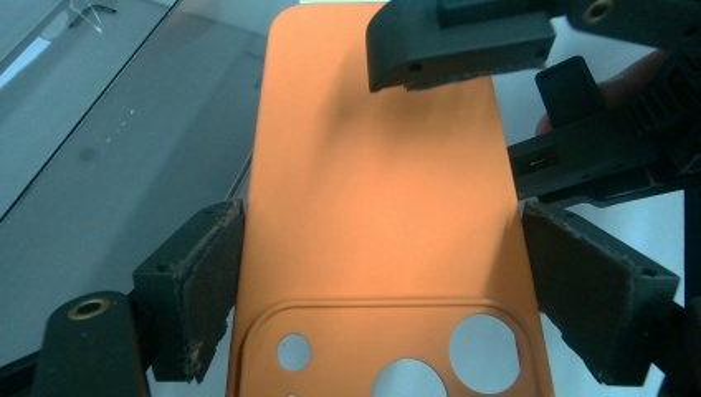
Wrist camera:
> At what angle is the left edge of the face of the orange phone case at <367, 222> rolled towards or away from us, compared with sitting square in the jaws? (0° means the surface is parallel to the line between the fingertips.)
0°.
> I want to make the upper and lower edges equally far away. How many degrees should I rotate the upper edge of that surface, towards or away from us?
Turn it towards us by 20°.
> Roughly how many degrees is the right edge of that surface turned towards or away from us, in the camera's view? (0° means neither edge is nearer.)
Away by 3°.
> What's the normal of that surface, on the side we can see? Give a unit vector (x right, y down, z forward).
(0.00, -0.40, -0.92)
